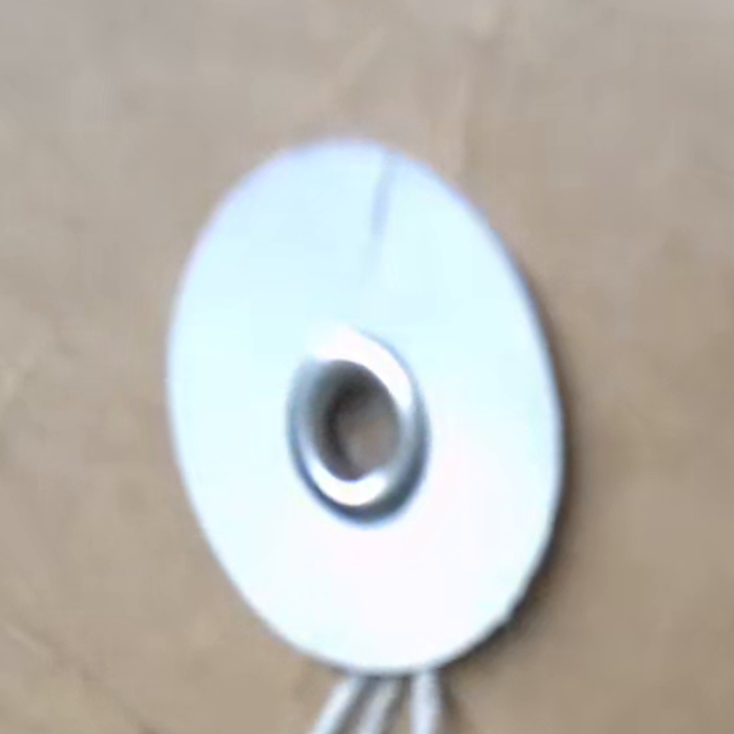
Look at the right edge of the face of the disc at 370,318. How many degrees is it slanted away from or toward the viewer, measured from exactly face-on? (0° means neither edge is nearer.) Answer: Toward by 29 degrees
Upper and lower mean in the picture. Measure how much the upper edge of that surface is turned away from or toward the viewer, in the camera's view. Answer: Toward by 3 degrees
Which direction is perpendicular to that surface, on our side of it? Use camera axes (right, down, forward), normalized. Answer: x=-0.48, y=0.07, z=-0.87
